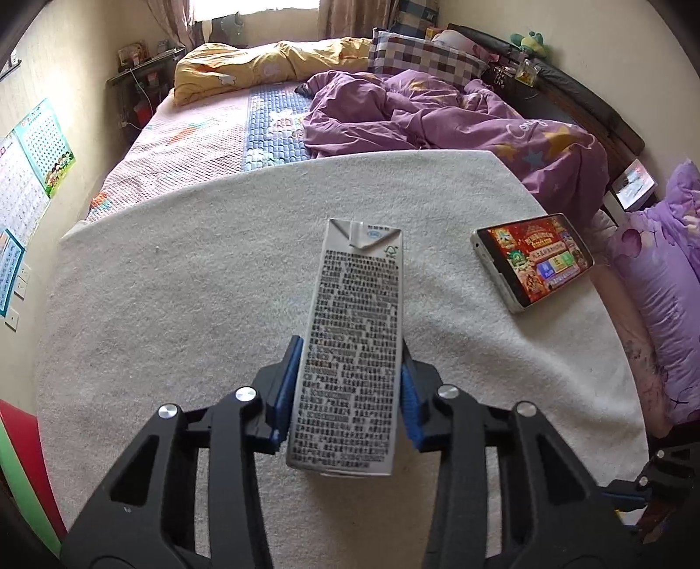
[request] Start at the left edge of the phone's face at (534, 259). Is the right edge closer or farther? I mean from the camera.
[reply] farther
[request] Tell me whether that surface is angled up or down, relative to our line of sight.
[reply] up
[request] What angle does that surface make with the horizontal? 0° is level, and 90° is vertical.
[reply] 2 deg
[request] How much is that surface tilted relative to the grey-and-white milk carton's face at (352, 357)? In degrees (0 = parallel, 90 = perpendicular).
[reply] 2 deg
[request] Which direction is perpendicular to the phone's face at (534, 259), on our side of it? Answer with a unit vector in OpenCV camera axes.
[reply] (0.12, -0.47, -0.88)
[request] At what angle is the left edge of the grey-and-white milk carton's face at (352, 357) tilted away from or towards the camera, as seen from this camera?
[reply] 8 deg towards
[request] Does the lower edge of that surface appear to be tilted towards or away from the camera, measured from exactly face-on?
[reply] towards
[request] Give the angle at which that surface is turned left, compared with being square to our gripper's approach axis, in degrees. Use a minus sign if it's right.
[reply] -9
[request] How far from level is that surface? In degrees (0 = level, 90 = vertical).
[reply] 4 deg
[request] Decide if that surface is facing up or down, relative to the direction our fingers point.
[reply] up
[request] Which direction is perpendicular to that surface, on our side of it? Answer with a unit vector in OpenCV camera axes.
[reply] (0.13, -0.45, -0.89)
